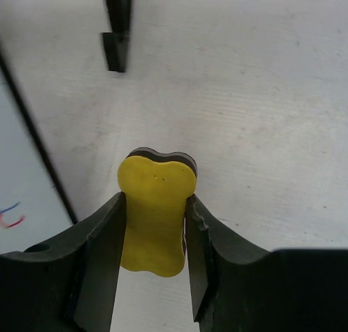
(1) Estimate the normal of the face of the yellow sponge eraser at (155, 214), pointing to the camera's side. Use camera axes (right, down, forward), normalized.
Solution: (-0.09, 0.31, -0.94)
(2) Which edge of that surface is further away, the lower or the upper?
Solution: The lower edge.
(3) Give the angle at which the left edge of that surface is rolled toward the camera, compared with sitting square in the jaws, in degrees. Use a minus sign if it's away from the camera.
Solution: -6
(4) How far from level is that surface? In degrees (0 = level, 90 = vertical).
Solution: 16 degrees.
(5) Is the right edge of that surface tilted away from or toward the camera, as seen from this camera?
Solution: Toward the camera.
